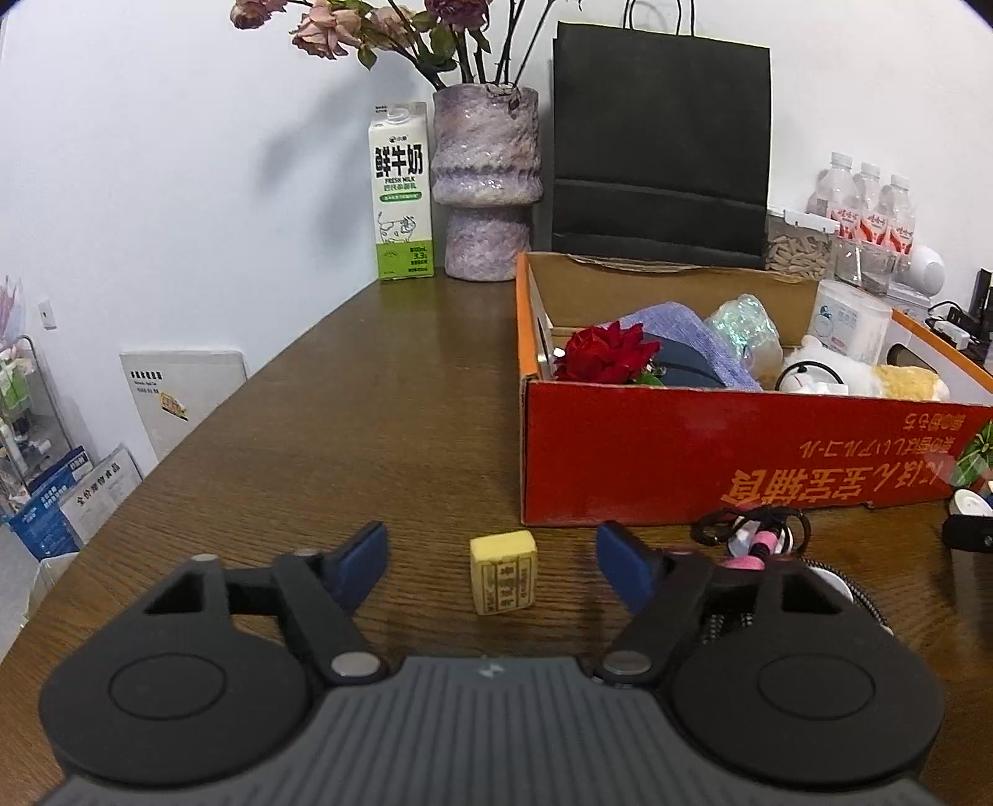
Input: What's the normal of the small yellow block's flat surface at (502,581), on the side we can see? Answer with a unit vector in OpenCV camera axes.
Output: x=0.21, y=0.47, z=-0.85
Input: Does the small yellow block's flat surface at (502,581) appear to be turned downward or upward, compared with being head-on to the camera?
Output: Down.
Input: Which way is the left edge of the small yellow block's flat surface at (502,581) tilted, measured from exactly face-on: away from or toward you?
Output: Toward.
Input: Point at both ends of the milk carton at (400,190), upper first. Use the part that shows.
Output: (397,103) and (406,278)
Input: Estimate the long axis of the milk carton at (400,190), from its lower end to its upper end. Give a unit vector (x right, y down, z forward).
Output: x=-0.01, y=-0.88, z=-0.47
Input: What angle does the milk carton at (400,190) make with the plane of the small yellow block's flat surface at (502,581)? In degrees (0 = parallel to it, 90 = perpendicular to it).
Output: 1°.
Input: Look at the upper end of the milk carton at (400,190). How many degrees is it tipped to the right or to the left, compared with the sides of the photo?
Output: Left by 3°.
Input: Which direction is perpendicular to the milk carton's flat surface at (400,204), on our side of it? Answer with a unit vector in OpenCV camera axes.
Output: x=0.10, y=0.47, z=-0.88
